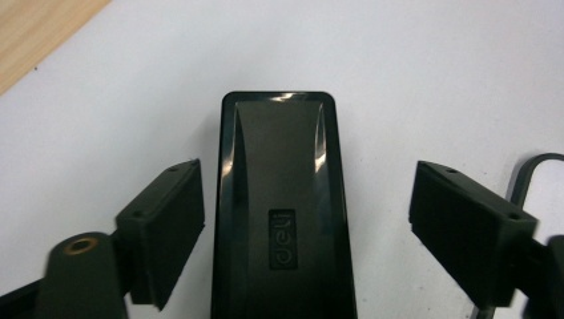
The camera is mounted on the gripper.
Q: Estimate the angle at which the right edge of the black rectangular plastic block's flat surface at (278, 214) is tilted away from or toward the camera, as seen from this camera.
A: 2° away.
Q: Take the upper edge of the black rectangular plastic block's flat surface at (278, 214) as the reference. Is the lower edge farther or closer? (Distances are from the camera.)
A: Closer.
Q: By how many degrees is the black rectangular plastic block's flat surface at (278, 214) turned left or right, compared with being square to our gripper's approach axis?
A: 3° right.
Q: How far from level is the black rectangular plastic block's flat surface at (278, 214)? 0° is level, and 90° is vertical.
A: 0°.
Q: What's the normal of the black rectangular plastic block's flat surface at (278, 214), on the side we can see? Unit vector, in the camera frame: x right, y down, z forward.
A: x=0.04, y=-0.35, z=-0.94
